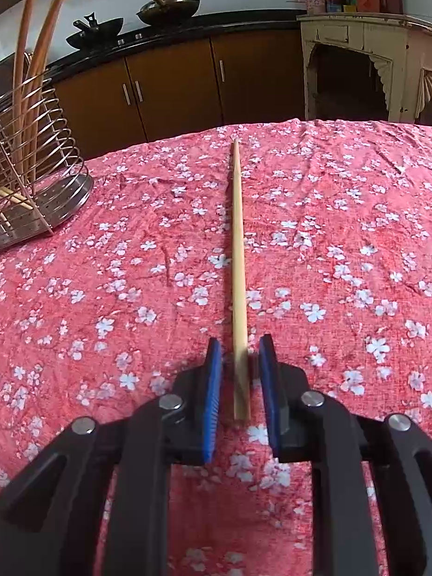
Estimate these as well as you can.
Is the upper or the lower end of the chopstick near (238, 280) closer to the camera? the lower end
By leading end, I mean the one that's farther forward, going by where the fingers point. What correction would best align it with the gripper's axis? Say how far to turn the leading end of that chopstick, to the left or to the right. turn it 1 degree to the right
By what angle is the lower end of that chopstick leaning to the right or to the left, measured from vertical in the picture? 1 degree to the right
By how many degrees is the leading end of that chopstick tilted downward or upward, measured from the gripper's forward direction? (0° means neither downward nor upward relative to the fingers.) 35 degrees upward
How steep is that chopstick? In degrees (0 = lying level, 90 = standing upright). 0 degrees
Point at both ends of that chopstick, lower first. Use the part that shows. (241, 420) and (236, 139)
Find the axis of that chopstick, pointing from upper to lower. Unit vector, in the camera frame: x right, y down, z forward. x=-0.04, y=0.79, z=-0.62
